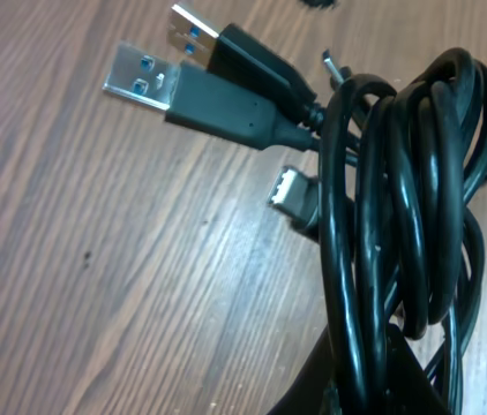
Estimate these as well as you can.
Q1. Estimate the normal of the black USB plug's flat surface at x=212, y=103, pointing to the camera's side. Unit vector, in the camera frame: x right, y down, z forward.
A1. x=0.35, y=-0.02, z=-0.94

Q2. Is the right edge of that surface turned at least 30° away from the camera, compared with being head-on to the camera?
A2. no

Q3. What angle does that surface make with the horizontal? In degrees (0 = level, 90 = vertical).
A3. 33°

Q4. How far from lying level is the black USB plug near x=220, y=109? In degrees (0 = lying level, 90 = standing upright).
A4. 33°

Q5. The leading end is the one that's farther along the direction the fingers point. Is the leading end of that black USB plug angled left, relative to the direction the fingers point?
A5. no

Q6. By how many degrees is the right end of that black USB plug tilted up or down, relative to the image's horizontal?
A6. 20° down

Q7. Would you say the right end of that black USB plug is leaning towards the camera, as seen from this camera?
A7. no

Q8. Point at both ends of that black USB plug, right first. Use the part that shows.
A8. x=311, y=143 and x=109, y=68

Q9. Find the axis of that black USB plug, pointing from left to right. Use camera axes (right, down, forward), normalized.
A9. x=0.91, y=0.21, z=0.35

